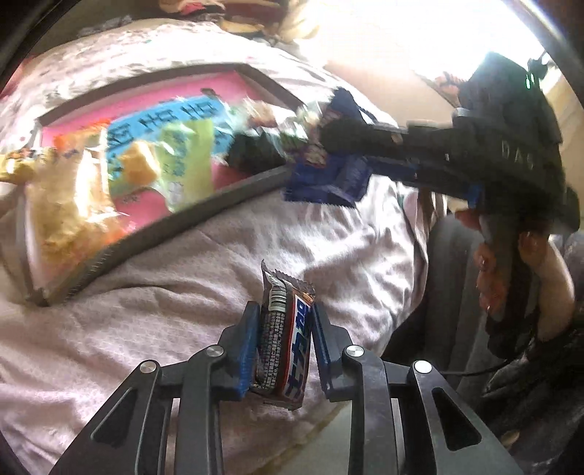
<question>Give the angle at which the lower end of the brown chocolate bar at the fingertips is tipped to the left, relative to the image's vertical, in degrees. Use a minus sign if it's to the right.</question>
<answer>5</answer>
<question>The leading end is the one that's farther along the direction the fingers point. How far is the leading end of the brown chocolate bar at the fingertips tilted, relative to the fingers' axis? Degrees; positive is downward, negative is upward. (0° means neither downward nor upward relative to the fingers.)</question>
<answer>-40</answer>
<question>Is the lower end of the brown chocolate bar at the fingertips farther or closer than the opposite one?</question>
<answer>Closer.</answer>
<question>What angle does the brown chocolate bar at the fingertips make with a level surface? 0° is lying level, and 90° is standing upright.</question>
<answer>4 degrees.</answer>
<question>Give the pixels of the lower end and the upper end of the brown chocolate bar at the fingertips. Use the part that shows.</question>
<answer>(x=276, y=409) and (x=290, y=263)</answer>
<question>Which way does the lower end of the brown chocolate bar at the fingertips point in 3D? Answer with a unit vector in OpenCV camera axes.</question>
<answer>x=-0.07, y=0.78, z=-0.62</answer>
